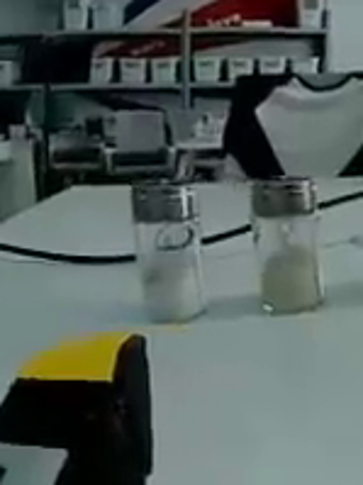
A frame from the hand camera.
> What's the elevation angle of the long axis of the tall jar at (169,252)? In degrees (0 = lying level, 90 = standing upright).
86°
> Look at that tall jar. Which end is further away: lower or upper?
lower
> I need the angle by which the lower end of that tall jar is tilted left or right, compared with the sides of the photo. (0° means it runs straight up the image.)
right by 6°
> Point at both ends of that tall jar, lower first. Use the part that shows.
(177,320) and (164,183)
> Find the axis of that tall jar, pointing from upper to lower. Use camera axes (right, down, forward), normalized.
x=0.07, y=0.98, z=0.18
